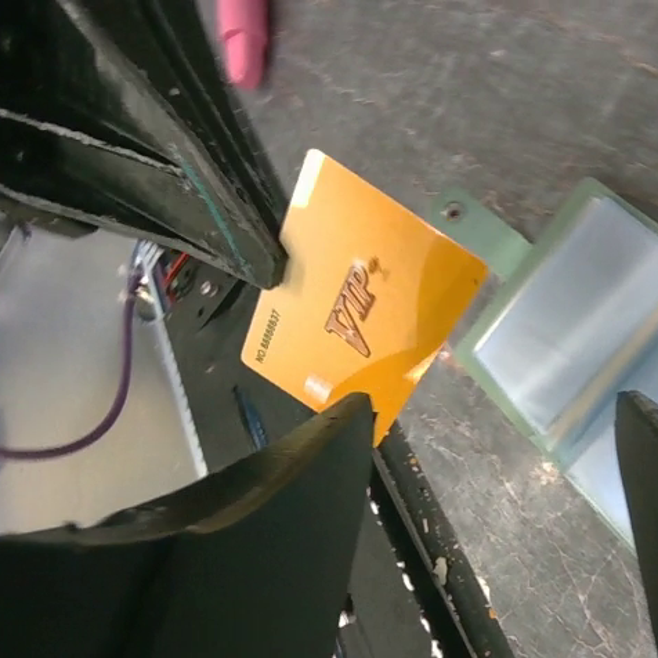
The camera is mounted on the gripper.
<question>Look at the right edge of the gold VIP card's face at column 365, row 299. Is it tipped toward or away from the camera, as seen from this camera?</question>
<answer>toward</answer>
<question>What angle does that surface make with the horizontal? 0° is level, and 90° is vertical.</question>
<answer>39°</answer>
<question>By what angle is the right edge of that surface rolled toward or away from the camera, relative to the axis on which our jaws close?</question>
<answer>19° toward</answer>
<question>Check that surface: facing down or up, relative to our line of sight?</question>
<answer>down</answer>
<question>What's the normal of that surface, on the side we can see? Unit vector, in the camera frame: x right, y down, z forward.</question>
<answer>(-0.54, 0.46, -0.71)</answer>
